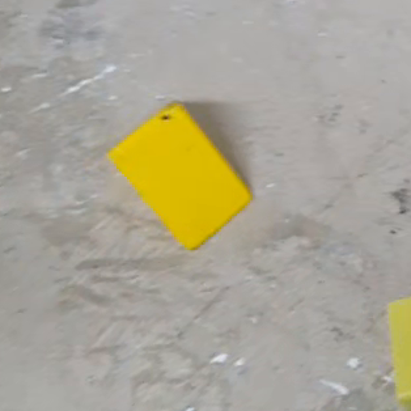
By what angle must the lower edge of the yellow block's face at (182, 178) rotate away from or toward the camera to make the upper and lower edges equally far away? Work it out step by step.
Normal (right, down, forward): x=0.10, y=0.09, z=-0.99
Result: turn it toward the camera by 4°
